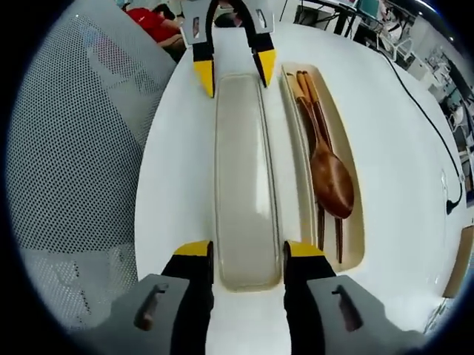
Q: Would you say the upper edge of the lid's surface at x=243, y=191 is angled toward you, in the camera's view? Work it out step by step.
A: Normal (right, down, forward): [-0.07, -0.30, -0.95]
Result: no
